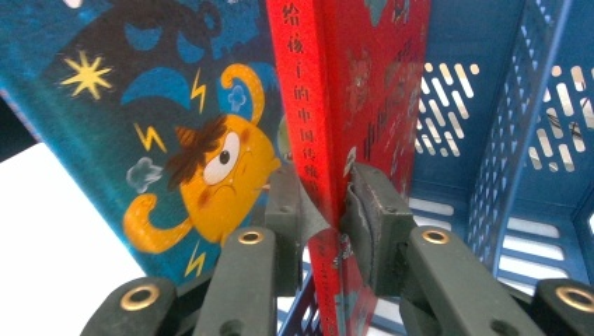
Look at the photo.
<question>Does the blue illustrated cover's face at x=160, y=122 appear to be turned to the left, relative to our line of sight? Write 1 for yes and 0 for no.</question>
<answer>0</answer>
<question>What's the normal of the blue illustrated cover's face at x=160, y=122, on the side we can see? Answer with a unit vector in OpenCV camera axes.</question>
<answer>(0.84, 0.16, -0.53)</answer>
